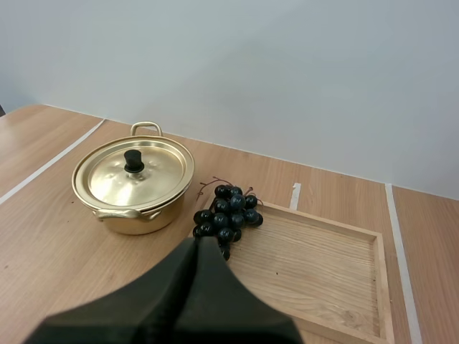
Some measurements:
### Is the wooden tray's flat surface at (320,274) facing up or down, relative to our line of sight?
Up.

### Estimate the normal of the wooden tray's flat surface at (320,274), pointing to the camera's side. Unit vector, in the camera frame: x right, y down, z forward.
(0.05, -0.76, -0.65)

